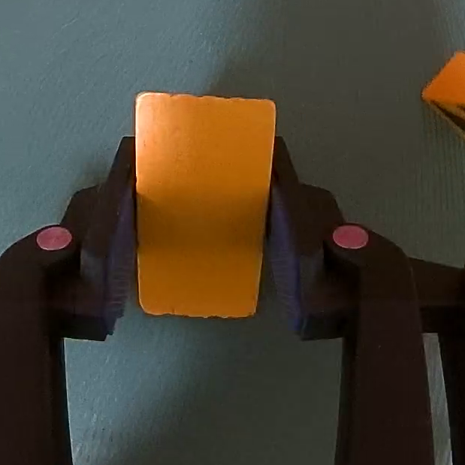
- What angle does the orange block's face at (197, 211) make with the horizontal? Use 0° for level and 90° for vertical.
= 44 deg.
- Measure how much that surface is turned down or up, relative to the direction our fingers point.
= 10 deg up.
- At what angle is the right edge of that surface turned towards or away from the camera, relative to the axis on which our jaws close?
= 2 deg towards the camera.
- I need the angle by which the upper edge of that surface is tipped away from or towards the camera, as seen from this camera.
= 28 deg towards the camera.
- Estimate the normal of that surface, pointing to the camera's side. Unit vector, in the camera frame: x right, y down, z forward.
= (0.03, 0.50, -0.86)
